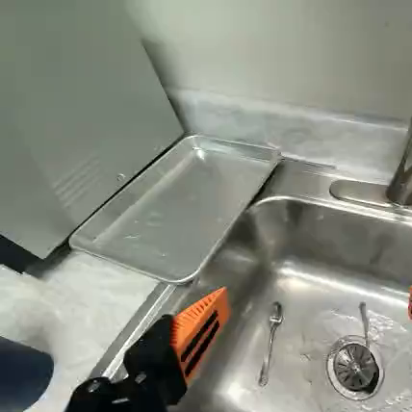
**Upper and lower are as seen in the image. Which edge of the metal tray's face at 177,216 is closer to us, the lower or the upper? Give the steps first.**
Normal (right, down, forward): x=-0.32, y=-0.71, z=-0.63
Result: The lower edge

